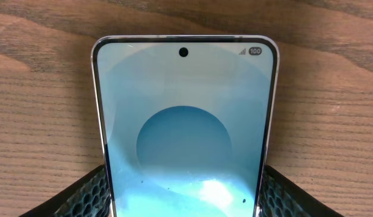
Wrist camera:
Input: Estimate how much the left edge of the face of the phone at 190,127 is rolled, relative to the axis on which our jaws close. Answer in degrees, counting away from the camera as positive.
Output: 1
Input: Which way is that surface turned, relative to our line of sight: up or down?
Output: down
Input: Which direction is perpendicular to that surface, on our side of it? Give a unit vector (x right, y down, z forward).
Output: [-0.01, 0.30, -0.95]
